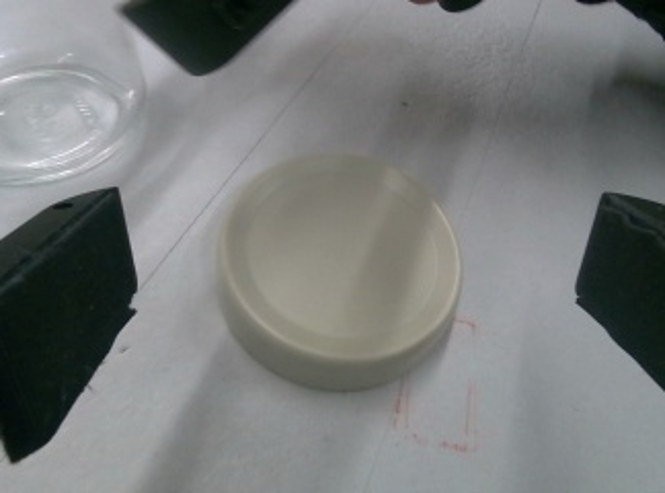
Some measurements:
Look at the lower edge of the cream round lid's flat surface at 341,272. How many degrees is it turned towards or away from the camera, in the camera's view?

30° towards the camera

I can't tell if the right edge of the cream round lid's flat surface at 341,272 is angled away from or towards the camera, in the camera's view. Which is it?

Away from the camera

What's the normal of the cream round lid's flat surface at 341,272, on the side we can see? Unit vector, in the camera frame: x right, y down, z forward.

(0.14, -0.54, -0.83)

